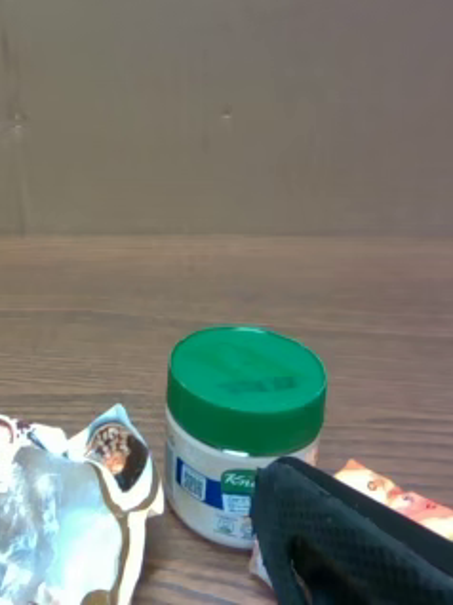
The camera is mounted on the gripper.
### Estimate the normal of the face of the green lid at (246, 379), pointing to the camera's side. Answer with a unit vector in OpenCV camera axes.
(0.05, -0.86, -0.51)

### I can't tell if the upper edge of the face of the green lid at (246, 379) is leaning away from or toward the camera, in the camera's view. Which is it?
Away.

